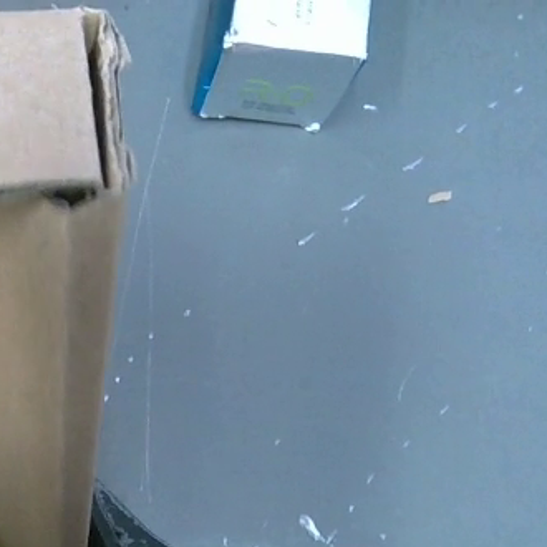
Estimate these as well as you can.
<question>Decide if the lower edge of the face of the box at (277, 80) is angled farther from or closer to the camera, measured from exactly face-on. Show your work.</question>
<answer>Normal (right, down, forward): x=-0.06, y=0.89, z=-0.46
Result: Farther.</answer>
